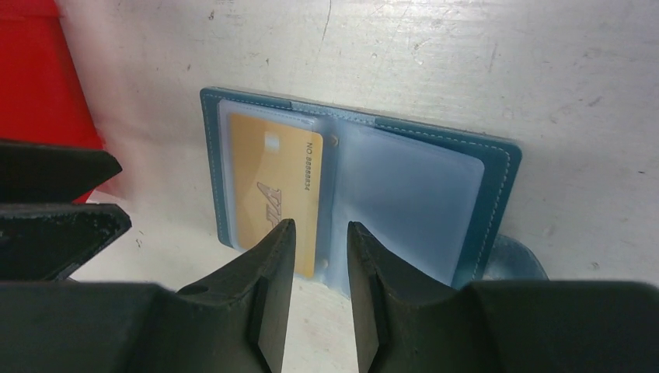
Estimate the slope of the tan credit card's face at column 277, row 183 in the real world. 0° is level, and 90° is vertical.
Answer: 1°
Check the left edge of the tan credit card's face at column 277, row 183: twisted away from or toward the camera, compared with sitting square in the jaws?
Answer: away
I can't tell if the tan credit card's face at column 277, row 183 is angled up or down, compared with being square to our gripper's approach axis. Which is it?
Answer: up
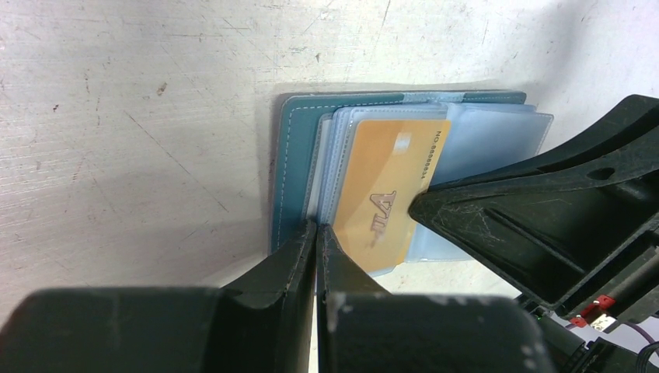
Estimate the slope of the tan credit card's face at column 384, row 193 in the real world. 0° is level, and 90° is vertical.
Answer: 7°
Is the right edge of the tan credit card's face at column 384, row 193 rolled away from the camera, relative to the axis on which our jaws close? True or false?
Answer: true
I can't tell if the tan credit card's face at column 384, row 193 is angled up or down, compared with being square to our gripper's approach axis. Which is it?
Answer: up
